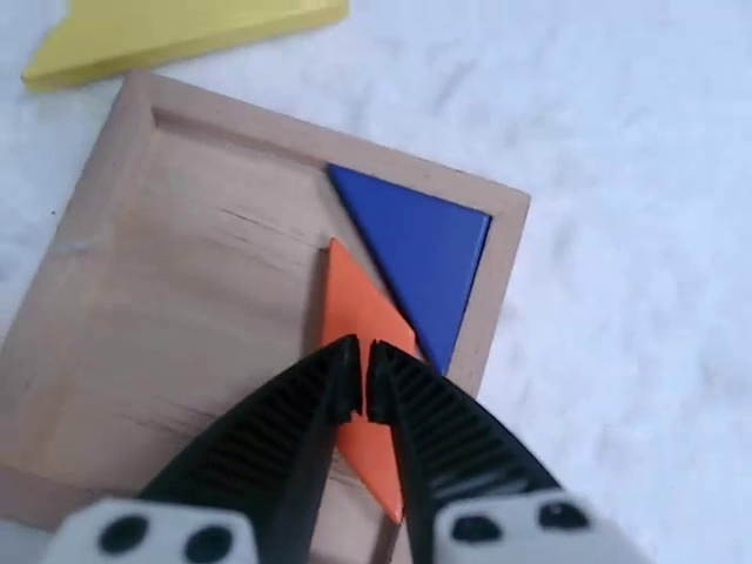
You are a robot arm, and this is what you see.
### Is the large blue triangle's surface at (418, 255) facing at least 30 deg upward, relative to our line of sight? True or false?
False.

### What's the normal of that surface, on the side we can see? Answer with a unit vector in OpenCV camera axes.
(0.02, -0.19, -0.98)

